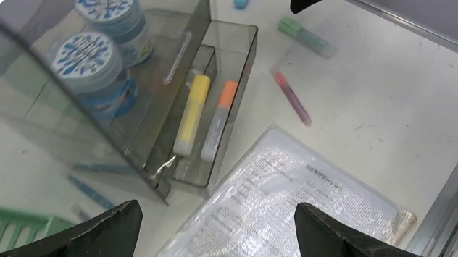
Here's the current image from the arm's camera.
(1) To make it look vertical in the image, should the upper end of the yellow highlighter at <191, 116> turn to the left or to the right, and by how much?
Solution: turn it left by 17 degrees
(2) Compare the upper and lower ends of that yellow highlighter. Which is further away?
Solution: upper
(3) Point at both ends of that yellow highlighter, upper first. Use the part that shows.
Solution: <204, 75> and <180, 155>
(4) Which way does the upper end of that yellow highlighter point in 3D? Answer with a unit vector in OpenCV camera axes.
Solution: [0.22, -0.87, 0.44]
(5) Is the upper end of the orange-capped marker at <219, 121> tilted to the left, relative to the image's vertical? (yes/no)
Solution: no
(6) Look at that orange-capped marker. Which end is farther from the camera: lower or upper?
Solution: upper
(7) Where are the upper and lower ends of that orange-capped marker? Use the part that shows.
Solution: <232, 80> and <206, 161>
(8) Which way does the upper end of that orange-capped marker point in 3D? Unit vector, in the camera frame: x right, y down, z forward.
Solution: [0.27, -0.86, 0.43]
